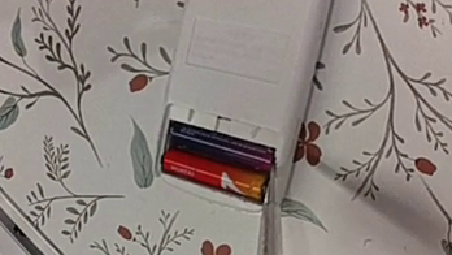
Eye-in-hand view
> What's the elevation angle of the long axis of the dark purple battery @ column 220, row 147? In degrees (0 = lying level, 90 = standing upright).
1 degree
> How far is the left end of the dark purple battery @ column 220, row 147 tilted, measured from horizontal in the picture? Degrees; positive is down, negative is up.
-16
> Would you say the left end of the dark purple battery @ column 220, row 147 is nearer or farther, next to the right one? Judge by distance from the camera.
farther
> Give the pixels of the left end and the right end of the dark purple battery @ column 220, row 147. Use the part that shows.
column 167, row 132 and column 274, row 162
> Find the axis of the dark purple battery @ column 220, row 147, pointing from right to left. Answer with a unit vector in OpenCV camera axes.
(-0.90, -0.24, 0.36)
